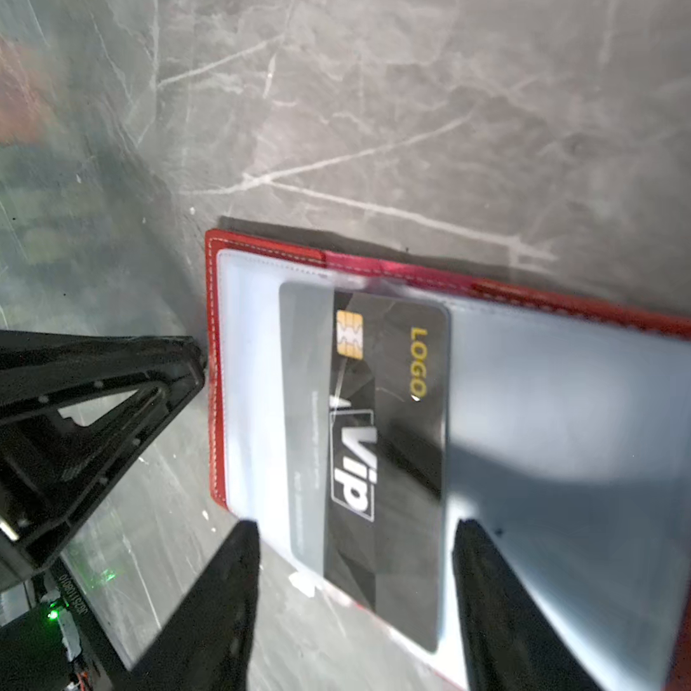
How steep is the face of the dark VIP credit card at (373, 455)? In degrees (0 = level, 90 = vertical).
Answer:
1 degree
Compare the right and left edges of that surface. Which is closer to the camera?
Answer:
Right
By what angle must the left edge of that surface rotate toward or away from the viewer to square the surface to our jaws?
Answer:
Turn it toward the viewer by 38 degrees
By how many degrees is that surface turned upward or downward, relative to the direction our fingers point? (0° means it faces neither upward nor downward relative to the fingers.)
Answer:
Up by 14 degrees
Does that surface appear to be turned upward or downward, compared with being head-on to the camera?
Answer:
Down
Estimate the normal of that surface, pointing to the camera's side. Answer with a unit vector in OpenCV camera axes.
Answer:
x=-0.62, y=0.24, z=-0.75
